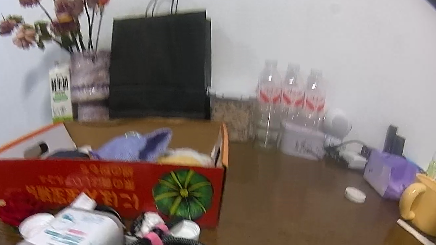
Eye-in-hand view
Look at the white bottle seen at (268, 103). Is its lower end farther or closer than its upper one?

Closer

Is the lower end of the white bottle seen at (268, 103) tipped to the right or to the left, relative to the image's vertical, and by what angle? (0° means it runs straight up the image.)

3 degrees to the left

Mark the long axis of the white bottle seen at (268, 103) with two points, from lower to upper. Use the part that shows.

(264, 147) and (270, 59)

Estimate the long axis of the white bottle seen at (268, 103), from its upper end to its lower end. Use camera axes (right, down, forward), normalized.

(-0.15, 0.88, -0.45)

